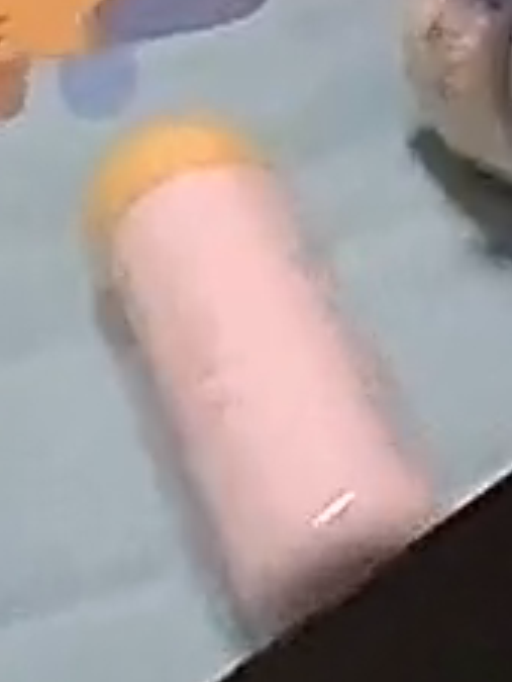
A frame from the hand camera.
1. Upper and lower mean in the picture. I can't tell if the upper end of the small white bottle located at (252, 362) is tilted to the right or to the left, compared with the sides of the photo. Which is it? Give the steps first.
Ends: upper (150, 125); lower (357, 598)
Result: left
